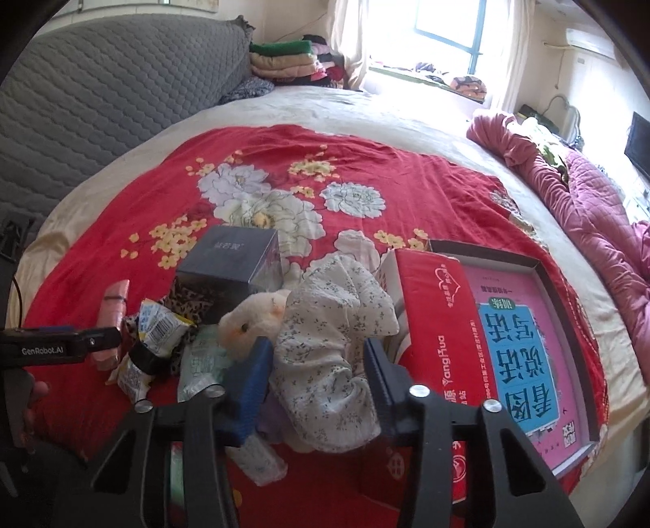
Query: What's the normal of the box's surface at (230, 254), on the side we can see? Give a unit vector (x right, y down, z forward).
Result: (0.03, -0.74, -0.68)
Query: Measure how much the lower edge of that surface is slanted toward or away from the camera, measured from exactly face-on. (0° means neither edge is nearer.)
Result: 51° toward the camera
